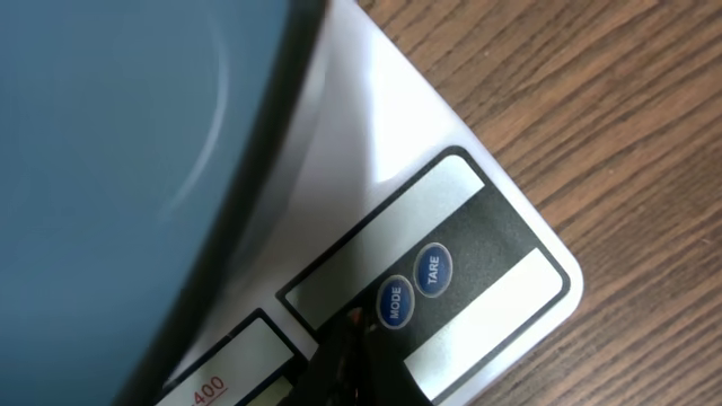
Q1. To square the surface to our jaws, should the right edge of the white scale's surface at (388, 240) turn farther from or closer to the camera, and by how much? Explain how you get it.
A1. Normal (right, down, forward): x=0.00, y=0.03, z=-1.00
Line between the fingertips: x=1.00, y=0.01, z=0.00
Result: 0 degrees.

